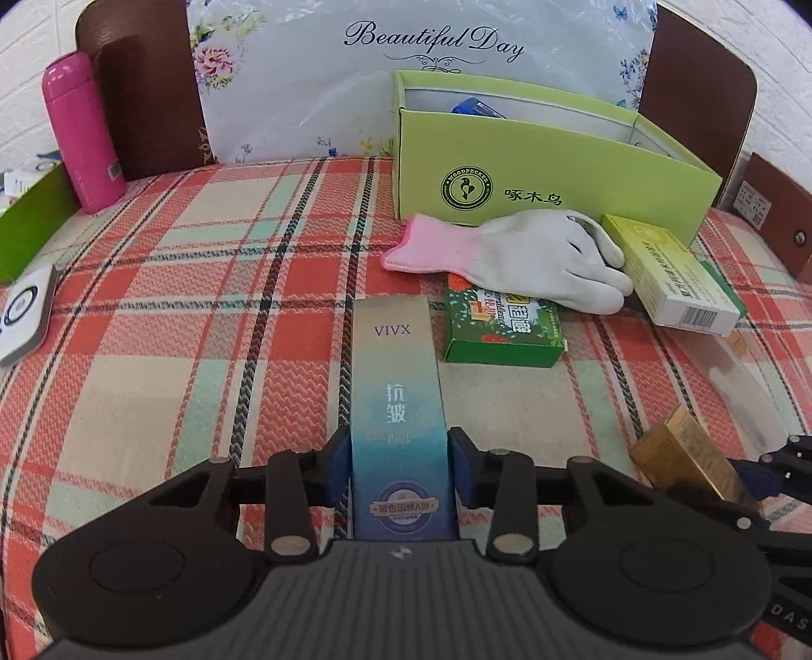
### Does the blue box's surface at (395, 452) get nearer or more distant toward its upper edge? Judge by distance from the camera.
More distant

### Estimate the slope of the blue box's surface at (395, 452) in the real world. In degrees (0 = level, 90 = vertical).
2 degrees

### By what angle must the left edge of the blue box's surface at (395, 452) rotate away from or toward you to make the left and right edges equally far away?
Turn it 2 degrees away from me

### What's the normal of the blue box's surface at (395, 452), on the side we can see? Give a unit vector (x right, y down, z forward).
[0.06, -0.62, -0.79]

